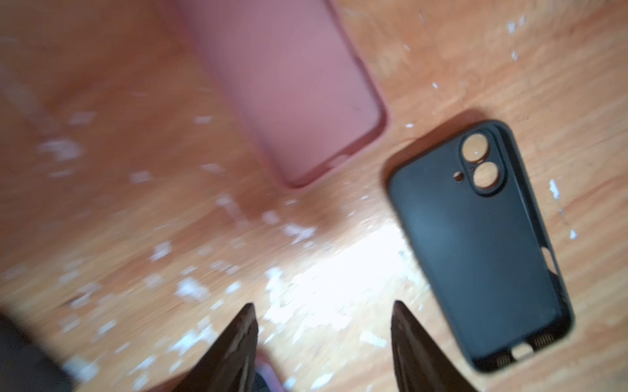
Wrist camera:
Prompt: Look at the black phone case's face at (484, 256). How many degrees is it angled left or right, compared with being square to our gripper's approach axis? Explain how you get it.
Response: Normal (right, down, forward): x=0.00, y=0.20, z=-0.98
Fingers: x=0.01, y=-0.48, z=0.88
Result: 0 degrees.

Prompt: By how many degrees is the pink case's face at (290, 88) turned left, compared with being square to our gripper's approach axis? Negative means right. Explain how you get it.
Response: Normal (right, down, forward): x=-0.02, y=0.20, z=-0.98
Fingers: x=0.01, y=-0.48, z=0.88
Result: 1

